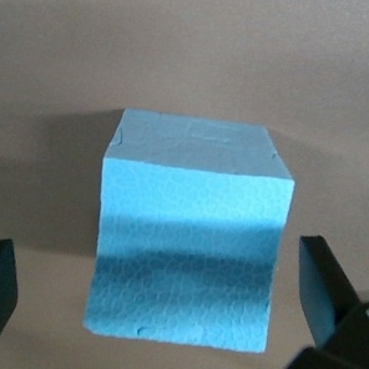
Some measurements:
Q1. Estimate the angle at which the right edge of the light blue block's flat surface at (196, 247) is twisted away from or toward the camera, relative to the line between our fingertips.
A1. Away by 1 deg.

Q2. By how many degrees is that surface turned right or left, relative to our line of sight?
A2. Right by 2 deg.

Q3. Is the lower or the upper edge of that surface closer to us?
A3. Upper.

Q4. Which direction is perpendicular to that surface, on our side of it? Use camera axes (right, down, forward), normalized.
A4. x=0.01, y=0.31, z=-0.95

